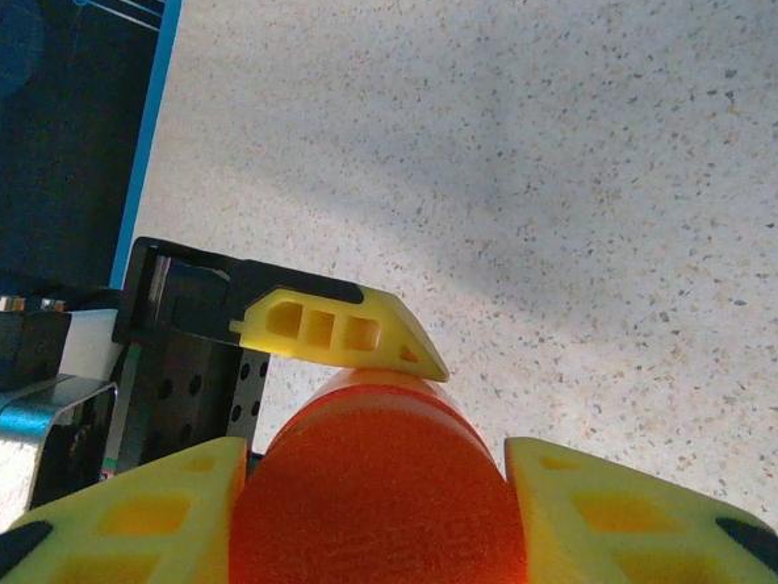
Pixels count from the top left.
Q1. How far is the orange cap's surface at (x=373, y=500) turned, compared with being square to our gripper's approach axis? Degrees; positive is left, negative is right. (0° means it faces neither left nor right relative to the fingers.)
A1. -1

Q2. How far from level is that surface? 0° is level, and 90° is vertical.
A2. 44°

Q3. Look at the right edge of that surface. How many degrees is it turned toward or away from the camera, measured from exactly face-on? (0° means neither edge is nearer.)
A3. 0°

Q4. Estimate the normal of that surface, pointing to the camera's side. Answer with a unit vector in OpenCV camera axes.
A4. x=0.03, y=-0.13, z=-0.99

